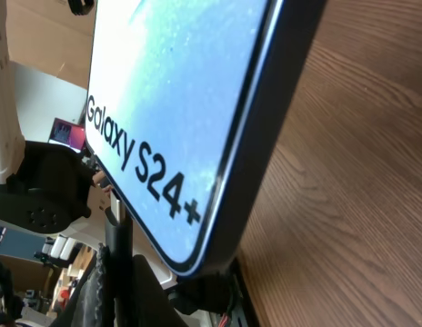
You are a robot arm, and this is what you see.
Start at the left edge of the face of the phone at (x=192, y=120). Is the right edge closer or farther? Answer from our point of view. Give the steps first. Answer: Normal (right, down, forward): x=-0.77, y=-0.01, z=-0.64
Result: closer
